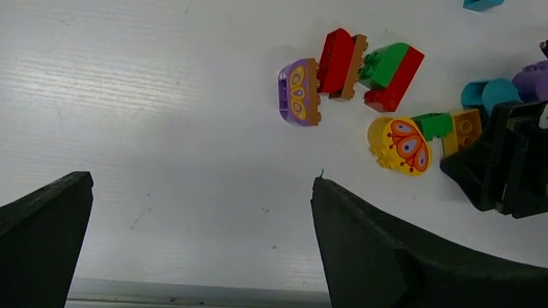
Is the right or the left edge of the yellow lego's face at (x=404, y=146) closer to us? left
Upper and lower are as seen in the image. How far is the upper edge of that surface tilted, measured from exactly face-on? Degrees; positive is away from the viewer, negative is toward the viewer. -5
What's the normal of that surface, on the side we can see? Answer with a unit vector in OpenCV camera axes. x=0.24, y=0.10, z=-0.97
